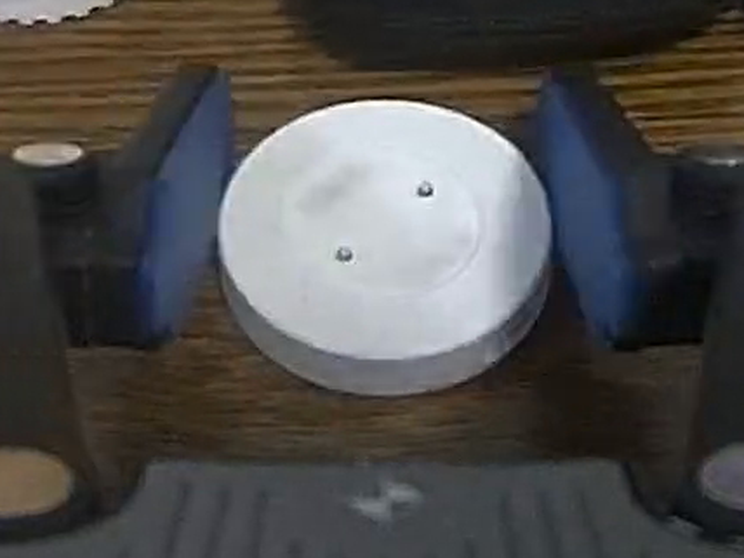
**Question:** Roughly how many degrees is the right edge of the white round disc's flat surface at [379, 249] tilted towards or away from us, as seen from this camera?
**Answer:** towards by 1 degree

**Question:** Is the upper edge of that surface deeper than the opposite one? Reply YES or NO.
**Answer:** YES

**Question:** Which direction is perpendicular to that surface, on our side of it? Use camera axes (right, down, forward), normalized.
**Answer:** [-0.02, -0.48, -0.88]

